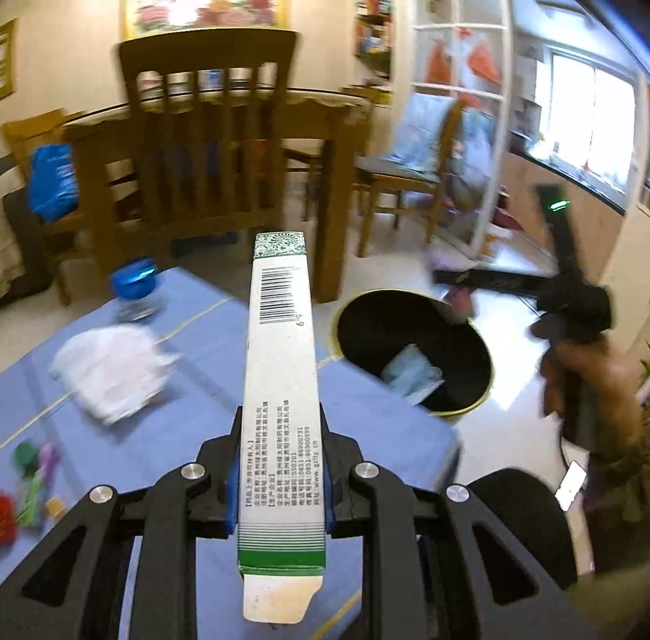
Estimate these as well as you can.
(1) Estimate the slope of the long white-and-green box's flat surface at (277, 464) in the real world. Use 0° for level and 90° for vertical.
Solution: 11°.
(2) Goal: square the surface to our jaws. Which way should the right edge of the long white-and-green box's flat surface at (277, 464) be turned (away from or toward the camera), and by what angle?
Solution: Turn it 9° away from the camera.
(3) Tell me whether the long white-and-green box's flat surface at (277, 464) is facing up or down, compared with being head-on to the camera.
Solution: Up.
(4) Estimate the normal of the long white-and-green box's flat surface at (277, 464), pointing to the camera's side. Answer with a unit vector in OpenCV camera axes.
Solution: (-0.02, -0.67, -0.74)
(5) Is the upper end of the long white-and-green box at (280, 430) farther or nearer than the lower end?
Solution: Farther.
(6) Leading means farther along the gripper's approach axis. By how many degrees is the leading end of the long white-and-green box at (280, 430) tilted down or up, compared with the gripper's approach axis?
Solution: 38° up.
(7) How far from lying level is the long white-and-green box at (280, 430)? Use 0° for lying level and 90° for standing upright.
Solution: 9°.
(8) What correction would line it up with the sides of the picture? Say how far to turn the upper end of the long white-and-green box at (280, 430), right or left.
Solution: 0°.
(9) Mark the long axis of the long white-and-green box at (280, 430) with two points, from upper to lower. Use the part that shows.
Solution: (278, 231) and (281, 624)
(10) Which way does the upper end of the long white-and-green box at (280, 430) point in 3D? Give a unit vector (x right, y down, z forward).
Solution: (-0.10, -0.76, 0.64)
